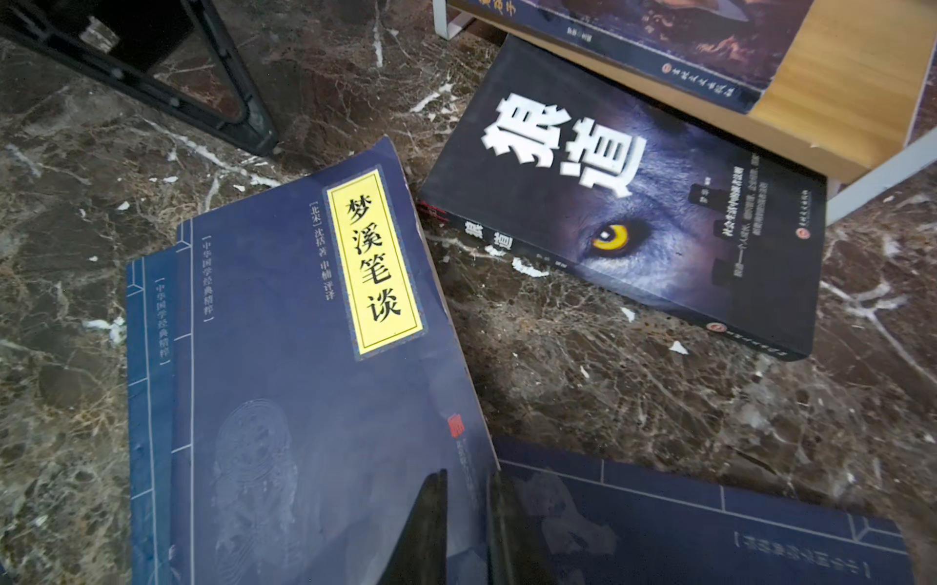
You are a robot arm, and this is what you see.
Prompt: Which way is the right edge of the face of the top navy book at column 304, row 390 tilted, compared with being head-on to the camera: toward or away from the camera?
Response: Toward the camera

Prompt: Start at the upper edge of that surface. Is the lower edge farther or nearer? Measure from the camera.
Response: Nearer

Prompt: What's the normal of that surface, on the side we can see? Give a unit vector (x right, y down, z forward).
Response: [-0.11, -0.39, -0.91]

